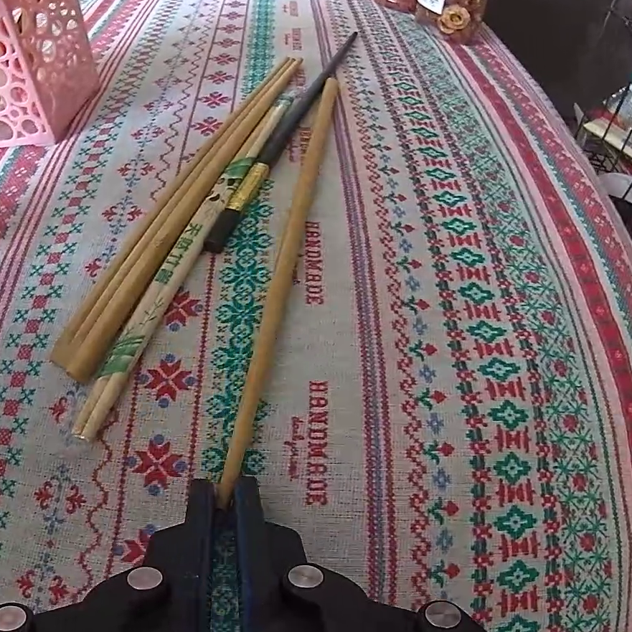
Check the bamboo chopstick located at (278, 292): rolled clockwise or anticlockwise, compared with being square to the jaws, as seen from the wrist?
Clockwise

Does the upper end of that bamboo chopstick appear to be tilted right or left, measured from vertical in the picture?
Right

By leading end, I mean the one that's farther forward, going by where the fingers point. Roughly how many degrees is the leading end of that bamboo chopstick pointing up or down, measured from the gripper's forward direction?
52 deg up

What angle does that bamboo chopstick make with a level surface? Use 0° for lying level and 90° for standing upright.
0 deg

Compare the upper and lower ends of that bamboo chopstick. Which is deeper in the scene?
Upper

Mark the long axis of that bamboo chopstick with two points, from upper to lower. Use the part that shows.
(332, 78) and (220, 507)

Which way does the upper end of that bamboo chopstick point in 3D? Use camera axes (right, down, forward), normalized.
x=0.17, y=-0.82, z=0.55

